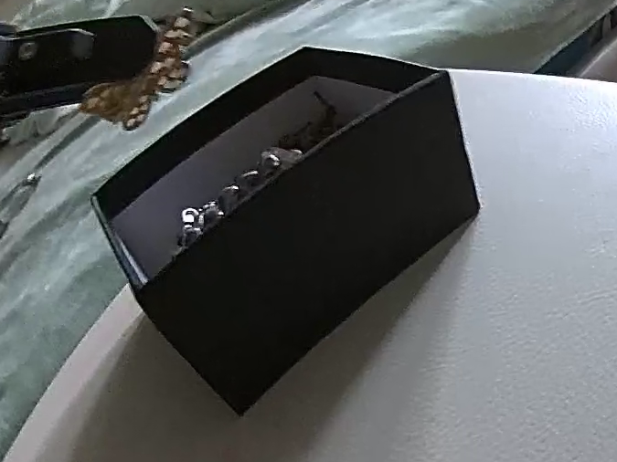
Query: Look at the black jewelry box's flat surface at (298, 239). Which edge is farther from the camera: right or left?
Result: right
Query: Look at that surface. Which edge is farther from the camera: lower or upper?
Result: lower
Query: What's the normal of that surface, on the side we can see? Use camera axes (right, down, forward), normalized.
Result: [0.47, 0.33, -0.82]
